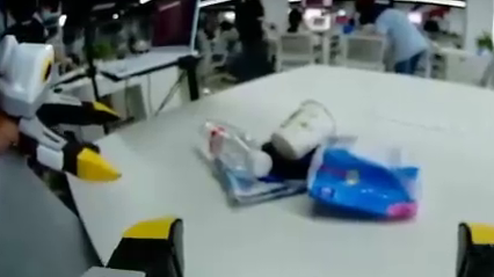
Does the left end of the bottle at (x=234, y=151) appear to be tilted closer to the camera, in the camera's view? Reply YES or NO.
NO
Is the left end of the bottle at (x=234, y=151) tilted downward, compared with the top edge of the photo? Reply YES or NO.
NO
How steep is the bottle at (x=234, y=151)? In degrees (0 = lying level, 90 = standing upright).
11 degrees.
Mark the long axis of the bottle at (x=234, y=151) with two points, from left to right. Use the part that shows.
(x=203, y=125) and (x=267, y=175)
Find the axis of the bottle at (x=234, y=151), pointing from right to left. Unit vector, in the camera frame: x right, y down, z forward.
[-0.64, -0.44, 0.63]
